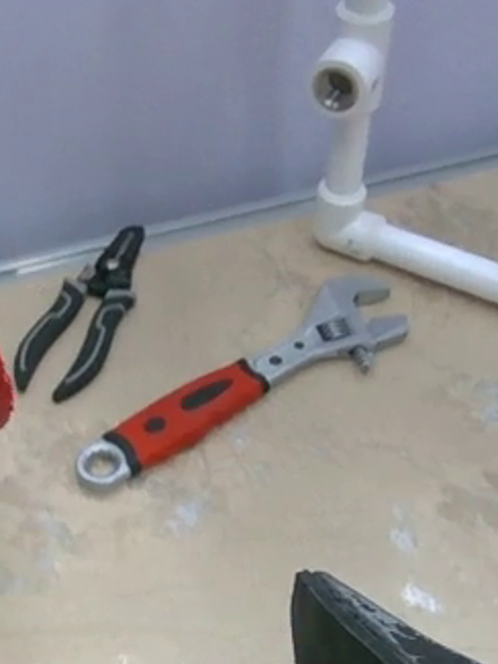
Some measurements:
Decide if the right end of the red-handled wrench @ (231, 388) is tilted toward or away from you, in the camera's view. away
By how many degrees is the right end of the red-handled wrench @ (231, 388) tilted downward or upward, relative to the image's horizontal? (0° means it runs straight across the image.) 31° up
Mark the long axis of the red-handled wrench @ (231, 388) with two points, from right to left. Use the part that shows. (391, 292) and (78, 479)
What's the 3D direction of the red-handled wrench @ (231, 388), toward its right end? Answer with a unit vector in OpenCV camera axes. x=0.75, y=-0.42, z=0.51
